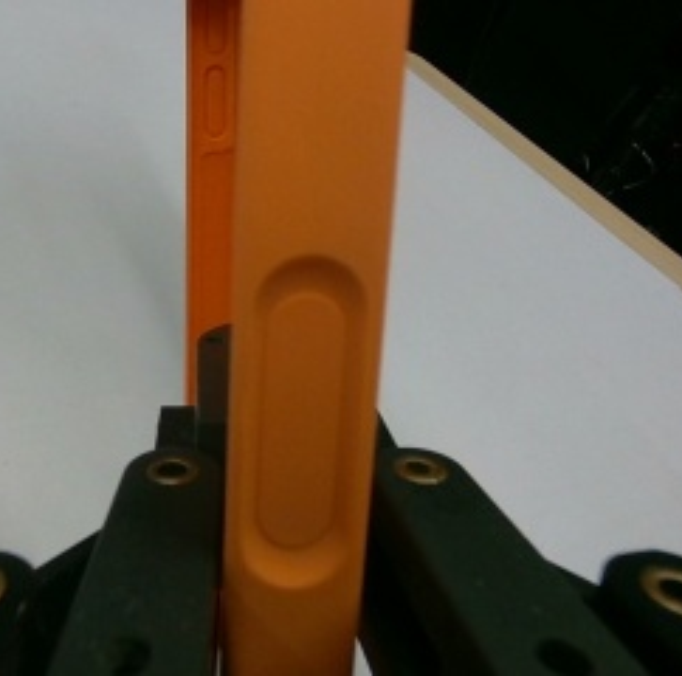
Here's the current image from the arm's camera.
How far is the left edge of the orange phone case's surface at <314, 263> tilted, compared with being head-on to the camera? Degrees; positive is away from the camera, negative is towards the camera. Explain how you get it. Normal (right, down, forward): (0.18, 0.31, -0.94)
Result: -8
